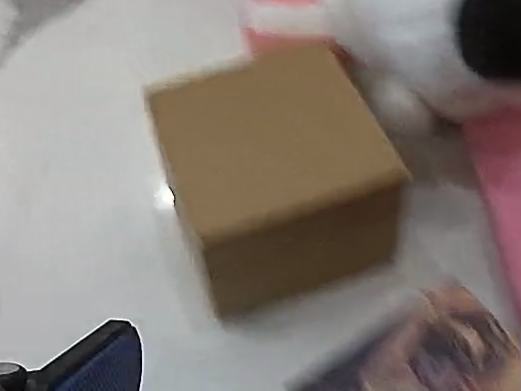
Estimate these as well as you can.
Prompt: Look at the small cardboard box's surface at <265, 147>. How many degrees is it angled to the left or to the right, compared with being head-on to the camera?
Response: to the left by 6 degrees

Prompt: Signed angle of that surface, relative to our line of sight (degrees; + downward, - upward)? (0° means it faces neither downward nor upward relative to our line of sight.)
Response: -38

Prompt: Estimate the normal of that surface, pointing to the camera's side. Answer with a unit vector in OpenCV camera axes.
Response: [-0.09, -0.57, -0.82]

